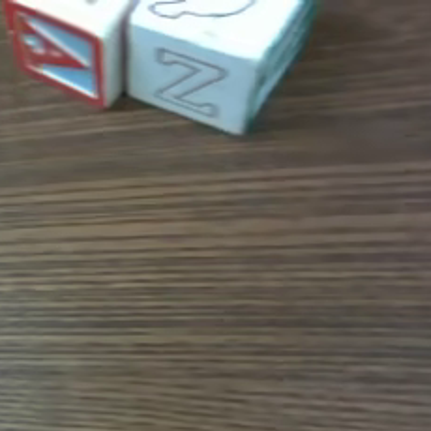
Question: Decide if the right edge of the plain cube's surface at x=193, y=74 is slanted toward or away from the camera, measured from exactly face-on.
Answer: Toward the camera

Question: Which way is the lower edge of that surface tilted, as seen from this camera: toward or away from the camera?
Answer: Away from the camera

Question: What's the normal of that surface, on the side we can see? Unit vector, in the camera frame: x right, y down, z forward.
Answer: [-0.42, 0.80, -0.43]

